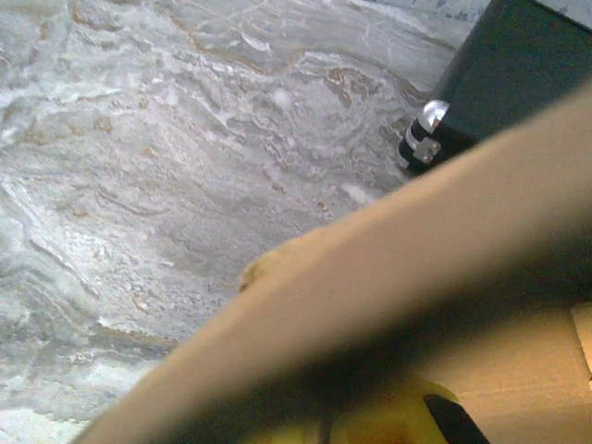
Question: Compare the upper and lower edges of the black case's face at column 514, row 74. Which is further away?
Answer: upper

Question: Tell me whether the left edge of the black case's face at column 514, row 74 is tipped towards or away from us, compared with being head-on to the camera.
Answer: towards

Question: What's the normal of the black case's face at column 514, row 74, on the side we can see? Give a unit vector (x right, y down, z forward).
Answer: (0.16, -0.43, -0.89)

